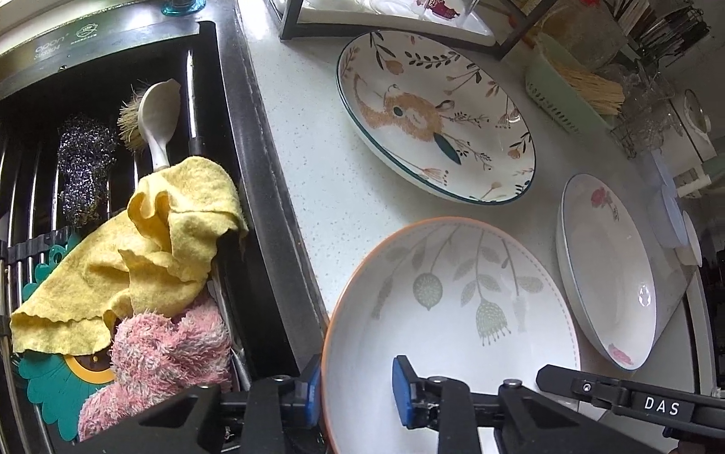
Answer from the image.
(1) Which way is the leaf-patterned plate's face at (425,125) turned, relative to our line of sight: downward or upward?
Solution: upward
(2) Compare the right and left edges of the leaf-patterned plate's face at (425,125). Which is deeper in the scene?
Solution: the right edge
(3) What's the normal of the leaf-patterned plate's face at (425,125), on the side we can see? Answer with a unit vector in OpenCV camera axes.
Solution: [0.34, -0.39, -0.85]
